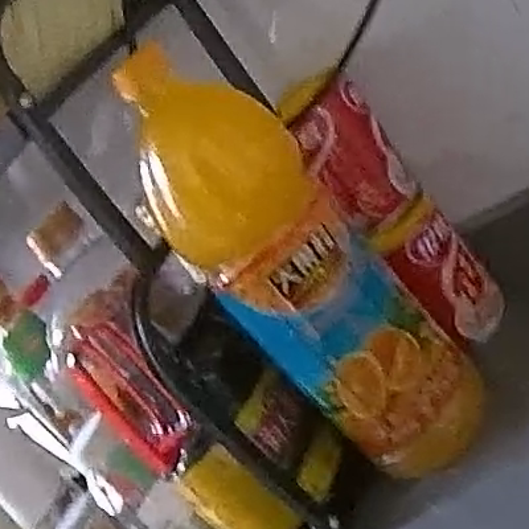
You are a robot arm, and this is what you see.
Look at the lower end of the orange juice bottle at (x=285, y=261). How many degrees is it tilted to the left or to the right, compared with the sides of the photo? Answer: 38 deg right
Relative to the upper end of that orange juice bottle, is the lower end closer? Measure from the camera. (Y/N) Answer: N
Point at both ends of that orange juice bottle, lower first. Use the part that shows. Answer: (x=455, y=459) and (x=134, y=53)
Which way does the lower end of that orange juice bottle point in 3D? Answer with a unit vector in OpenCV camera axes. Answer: x=0.66, y=0.73, z=0.18
